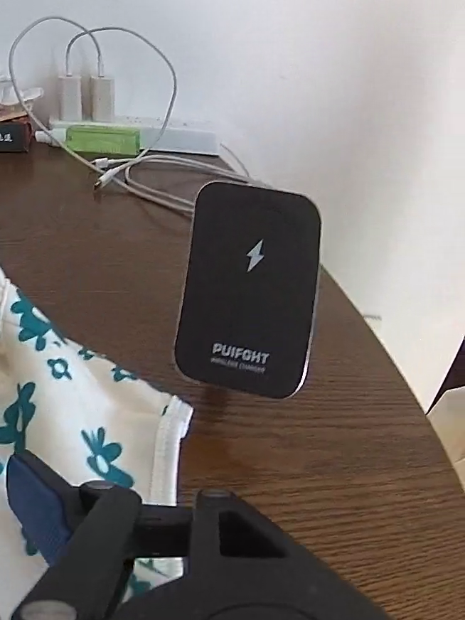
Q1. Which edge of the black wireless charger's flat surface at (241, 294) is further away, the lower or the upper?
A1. upper

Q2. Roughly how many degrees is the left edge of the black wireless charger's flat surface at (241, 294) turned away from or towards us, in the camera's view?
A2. towards by 2 deg

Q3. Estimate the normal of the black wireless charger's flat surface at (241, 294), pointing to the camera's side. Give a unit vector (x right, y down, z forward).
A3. x=0.02, y=-0.13, z=-0.99

